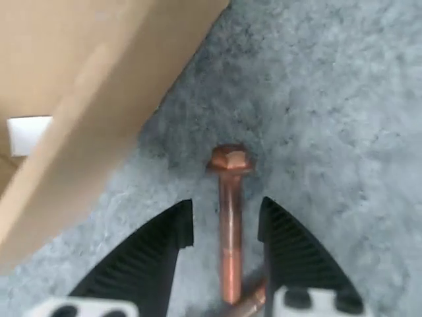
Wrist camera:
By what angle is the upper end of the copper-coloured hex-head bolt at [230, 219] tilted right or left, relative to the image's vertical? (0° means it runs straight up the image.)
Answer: 0 deg
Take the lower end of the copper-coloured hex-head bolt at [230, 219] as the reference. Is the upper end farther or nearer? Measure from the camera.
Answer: Nearer
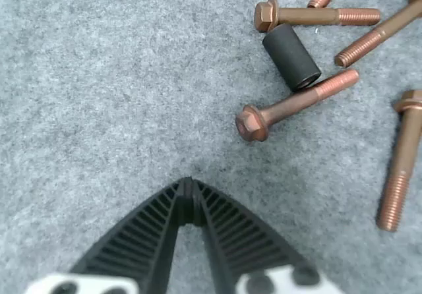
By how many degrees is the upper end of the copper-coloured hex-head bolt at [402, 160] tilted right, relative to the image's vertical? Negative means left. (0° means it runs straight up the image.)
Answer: 13
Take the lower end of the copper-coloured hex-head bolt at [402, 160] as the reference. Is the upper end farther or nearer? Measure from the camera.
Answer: Farther
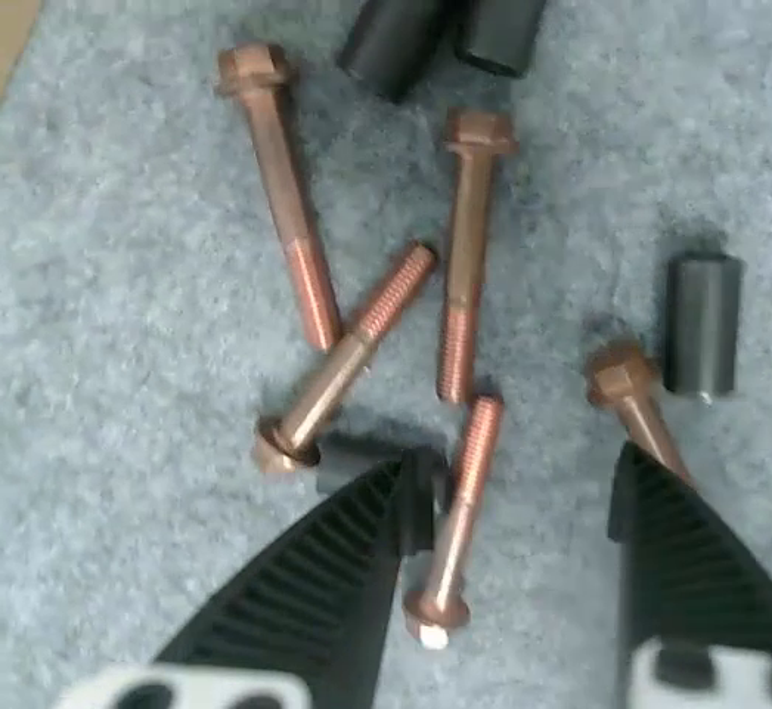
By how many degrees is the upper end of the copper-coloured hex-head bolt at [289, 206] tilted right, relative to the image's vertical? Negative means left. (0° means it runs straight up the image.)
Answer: -17
